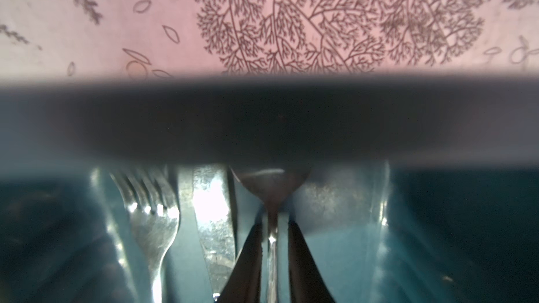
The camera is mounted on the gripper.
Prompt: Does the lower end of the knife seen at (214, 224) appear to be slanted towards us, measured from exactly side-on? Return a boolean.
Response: false

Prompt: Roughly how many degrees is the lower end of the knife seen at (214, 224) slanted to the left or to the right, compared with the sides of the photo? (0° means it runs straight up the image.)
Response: 7° right

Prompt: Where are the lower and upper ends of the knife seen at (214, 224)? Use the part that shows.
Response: (223, 297) and (207, 165)

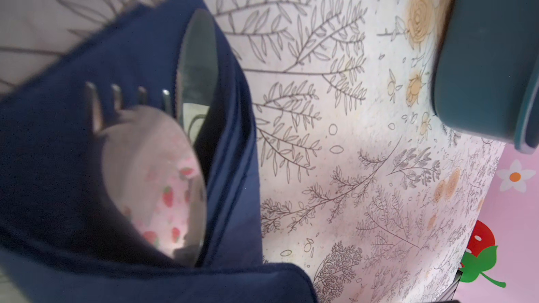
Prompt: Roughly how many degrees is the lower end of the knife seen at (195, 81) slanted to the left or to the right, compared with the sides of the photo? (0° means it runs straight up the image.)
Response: 8° left

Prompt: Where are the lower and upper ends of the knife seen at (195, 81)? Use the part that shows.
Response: (187, 143) and (205, 9)

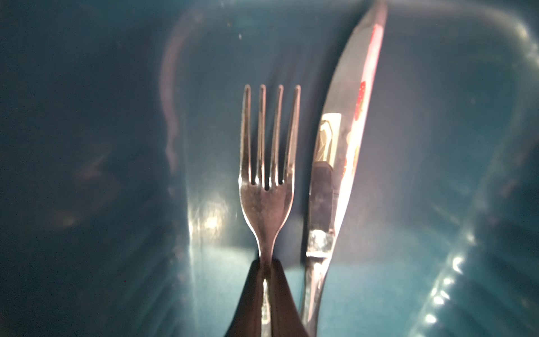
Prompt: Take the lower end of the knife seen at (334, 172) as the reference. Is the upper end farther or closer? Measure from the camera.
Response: closer

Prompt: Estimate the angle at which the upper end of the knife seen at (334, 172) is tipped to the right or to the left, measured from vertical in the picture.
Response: 11° right

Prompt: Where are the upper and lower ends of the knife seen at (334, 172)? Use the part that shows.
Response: (368, 2) and (302, 332)

